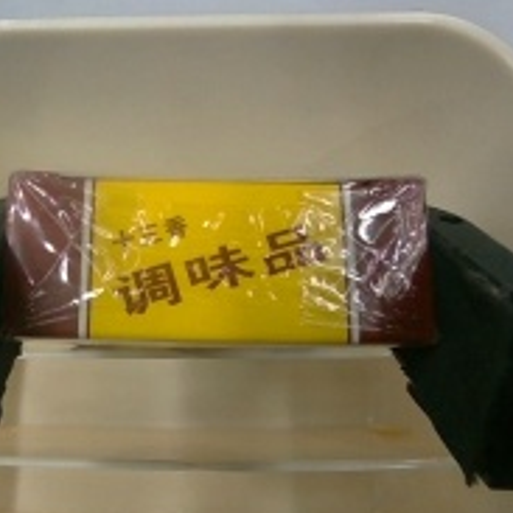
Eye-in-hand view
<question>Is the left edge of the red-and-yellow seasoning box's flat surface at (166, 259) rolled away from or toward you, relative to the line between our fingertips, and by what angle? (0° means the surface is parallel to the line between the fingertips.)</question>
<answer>2° away.</answer>
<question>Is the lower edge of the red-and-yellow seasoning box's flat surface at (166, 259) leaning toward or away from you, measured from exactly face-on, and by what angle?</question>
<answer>2° toward.</answer>
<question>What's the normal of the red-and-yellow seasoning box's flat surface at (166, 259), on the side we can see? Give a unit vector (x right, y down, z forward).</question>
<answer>x=0.16, y=-0.05, z=-0.99</answer>
